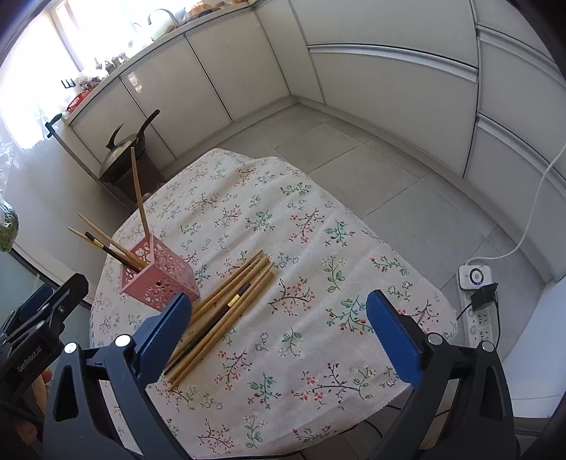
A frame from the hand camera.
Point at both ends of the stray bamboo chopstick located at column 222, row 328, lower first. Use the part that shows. column 169, row 389 and column 275, row 265
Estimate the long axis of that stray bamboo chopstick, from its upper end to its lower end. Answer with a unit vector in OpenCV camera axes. (-0.62, 0.73, -0.28)
